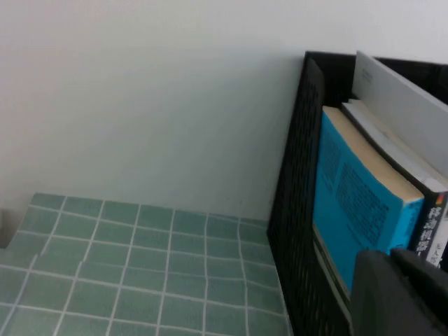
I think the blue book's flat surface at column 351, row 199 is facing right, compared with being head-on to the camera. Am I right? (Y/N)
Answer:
N
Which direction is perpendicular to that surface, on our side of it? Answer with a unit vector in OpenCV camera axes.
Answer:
[-0.99, -0.01, -0.17]
